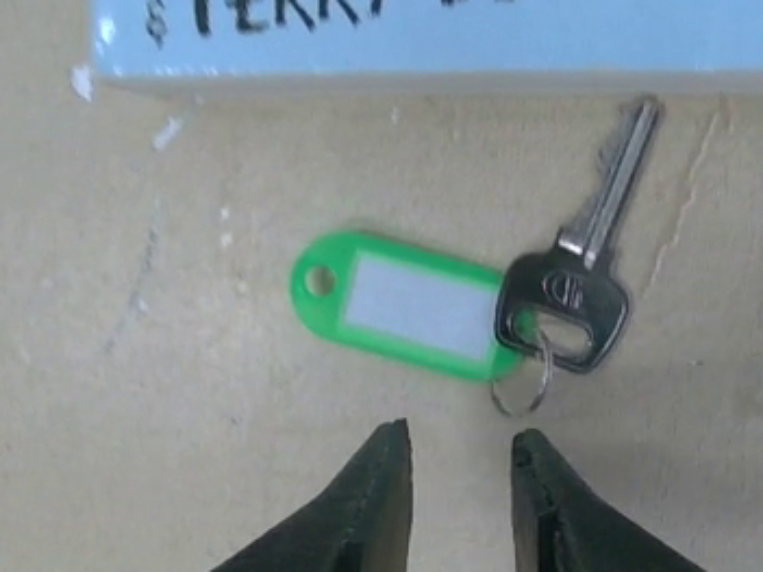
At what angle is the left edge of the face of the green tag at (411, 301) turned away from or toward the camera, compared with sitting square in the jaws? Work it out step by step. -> Normal (right, down, forward): [-0.20, 0.00, -0.98]
Line between the fingertips: [1.00, -0.01, -0.09]
Result: away by 6 degrees
